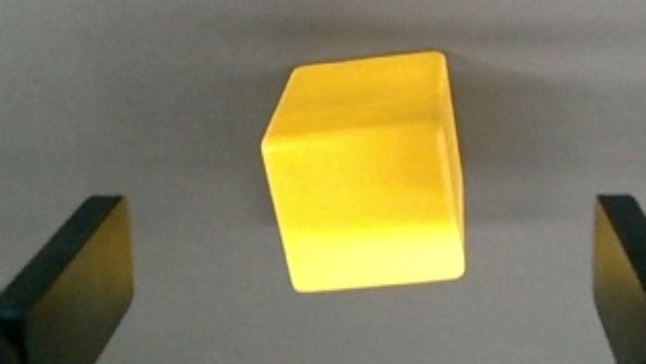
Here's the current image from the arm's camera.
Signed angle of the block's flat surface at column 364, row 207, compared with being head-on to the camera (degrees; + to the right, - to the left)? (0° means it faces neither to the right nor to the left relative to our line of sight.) -4
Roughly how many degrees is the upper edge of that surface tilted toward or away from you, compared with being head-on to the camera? 32° toward
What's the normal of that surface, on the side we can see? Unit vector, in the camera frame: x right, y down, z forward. x=-0.11, y=0.51, z=-0.86
